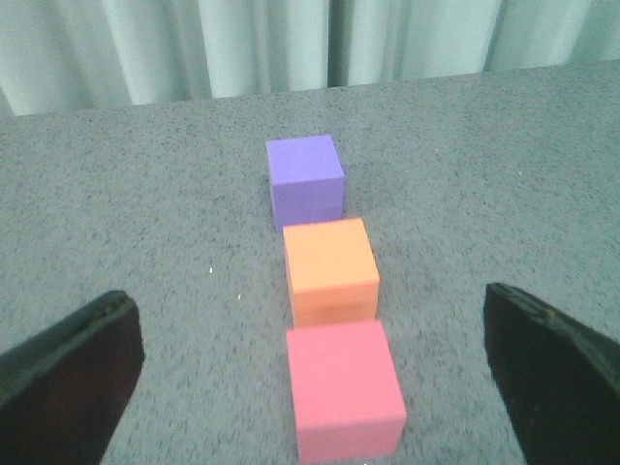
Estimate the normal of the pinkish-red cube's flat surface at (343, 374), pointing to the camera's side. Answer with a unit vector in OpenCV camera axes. (-0.01, -0.67, -0.74)
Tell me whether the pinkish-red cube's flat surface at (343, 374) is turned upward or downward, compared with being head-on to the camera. upward
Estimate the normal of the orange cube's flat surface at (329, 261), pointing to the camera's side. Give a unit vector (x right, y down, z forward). (-0.01, -0.68, -0.73)
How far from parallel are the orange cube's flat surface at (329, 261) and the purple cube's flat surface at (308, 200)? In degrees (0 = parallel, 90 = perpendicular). 87°
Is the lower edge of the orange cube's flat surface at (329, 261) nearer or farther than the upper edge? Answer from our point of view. nearer
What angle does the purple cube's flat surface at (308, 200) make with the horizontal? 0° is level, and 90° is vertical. 88°
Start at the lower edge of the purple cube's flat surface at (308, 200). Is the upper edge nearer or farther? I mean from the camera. nearer
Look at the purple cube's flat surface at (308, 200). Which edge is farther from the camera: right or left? the right edge
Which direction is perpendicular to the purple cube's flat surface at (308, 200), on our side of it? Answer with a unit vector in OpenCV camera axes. (0.16, 0.76, -0.64)
